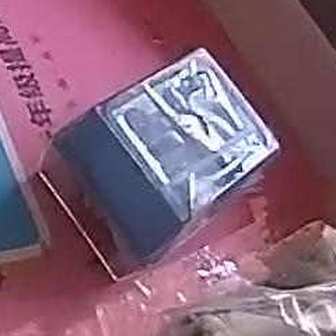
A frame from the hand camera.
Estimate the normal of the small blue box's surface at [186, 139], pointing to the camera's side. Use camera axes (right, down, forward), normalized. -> (0.53, -0.49, -0.69)
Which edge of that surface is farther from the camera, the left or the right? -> Right
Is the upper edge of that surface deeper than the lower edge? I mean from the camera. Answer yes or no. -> Yes
